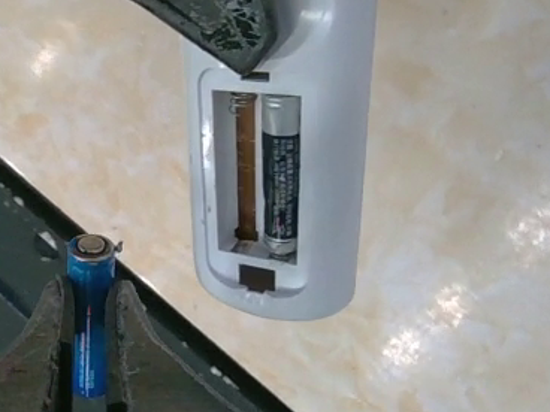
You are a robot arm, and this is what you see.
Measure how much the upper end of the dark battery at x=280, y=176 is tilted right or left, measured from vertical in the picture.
0°.
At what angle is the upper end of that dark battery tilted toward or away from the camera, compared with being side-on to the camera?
Toward the camera by 28°.
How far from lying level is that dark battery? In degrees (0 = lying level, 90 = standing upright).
13°.
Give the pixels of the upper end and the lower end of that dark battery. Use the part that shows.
x=280, y=95 and x=280, y=257
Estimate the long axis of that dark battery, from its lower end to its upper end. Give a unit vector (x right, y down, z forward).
x=0.00, y=-0.87, z=-0.50
